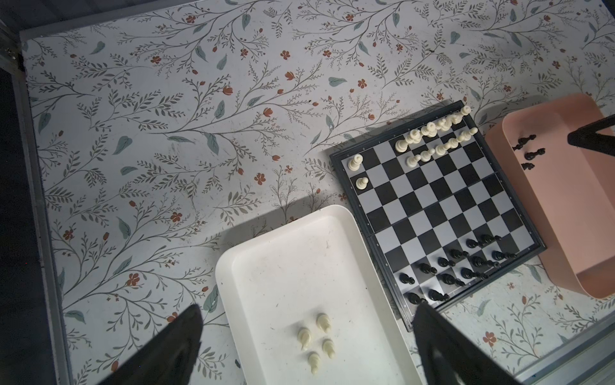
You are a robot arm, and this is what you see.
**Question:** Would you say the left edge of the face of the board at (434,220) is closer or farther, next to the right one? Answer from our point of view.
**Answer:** Closer

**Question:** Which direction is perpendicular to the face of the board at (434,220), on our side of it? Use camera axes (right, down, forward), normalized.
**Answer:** [0.08, -0.22, -0.97]

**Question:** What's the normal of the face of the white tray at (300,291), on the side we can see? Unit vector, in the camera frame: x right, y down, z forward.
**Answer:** [0.08, -0.21, -0.97]

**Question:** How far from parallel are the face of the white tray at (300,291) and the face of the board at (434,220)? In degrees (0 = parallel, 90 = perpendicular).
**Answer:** 0°

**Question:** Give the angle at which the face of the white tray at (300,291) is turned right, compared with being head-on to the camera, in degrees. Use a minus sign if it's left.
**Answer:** 3

